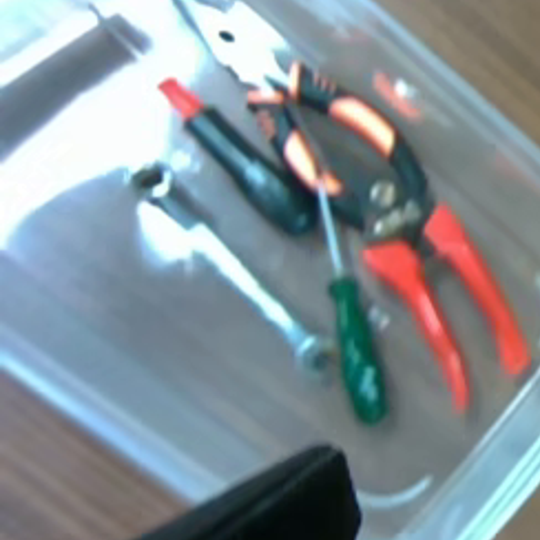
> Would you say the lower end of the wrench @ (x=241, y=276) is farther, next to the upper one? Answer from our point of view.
No
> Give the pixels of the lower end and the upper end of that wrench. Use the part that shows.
(x=332, y=374) and (x=139, y=168)
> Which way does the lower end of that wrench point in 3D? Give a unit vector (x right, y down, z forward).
(0.62, 0.76, -0.21)
